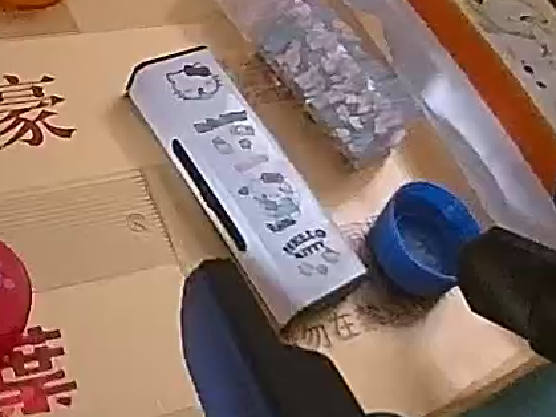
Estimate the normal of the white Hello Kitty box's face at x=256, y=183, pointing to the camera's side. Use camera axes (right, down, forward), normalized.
[0.38, -0.53, -0.76]
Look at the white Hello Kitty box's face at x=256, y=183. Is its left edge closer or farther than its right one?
Closer
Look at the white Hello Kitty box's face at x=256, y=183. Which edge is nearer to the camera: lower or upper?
The lower edge
